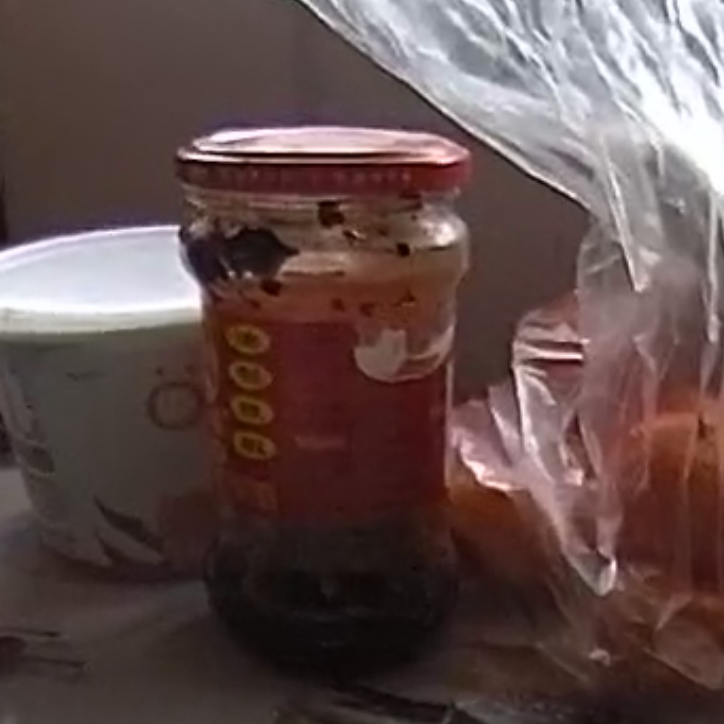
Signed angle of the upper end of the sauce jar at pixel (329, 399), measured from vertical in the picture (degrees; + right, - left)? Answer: -1
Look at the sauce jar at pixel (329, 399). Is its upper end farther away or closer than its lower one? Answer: Closer
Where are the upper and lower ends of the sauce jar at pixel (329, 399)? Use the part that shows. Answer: (321, 127) and (332, 676)
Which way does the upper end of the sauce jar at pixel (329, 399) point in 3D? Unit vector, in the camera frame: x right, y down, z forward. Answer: x=0.01, y=-0.96, z=-0.28
